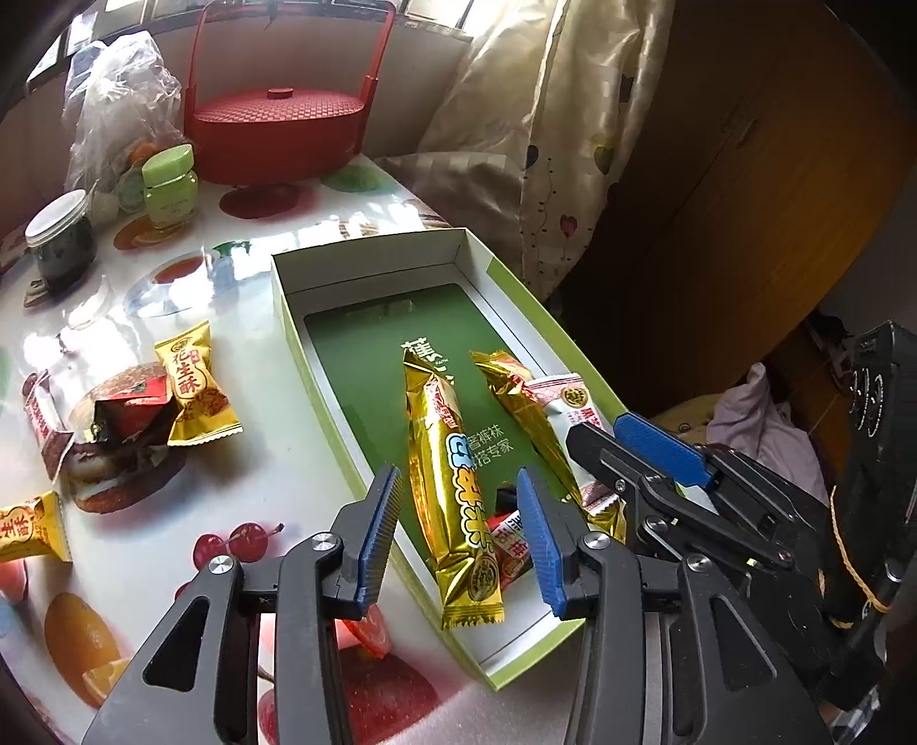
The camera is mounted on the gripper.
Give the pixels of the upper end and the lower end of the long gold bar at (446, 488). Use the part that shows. (418, 346) and (477, 628)
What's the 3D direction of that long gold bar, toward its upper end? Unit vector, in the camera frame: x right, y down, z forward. x=-0.20, y=-0.73, z=0.66
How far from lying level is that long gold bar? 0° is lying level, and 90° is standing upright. 8 degrees
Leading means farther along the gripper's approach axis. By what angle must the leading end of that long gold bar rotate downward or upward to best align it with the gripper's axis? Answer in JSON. {"turn": "down", "degrees": 34}
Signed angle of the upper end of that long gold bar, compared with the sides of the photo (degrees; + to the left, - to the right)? 12
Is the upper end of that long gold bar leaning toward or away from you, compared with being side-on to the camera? away
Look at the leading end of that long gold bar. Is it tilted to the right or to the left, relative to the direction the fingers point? left
